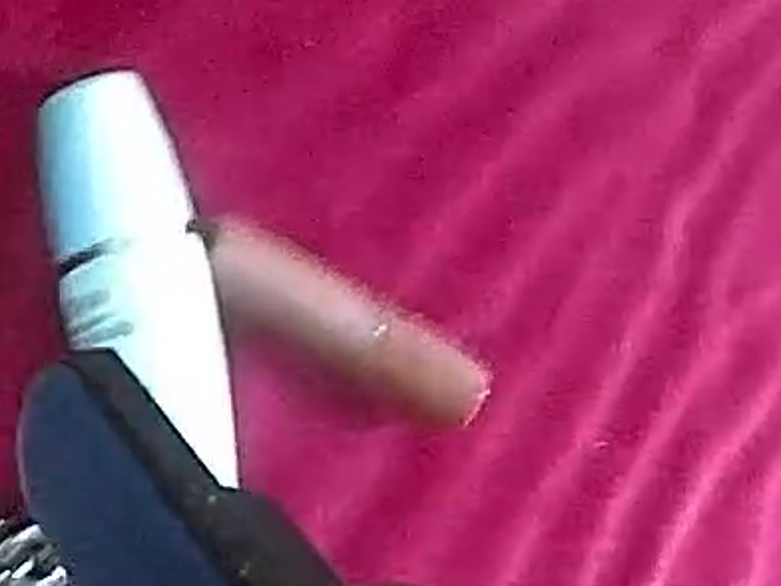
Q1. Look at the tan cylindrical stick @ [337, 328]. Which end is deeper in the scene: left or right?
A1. right

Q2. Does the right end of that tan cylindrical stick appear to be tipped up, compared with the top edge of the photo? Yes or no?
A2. no

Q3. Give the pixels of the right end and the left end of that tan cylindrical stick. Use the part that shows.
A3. [481, 411] and [190, 246]

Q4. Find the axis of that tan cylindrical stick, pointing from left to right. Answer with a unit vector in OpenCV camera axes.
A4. x=0.78, y=0.44, z=0.44

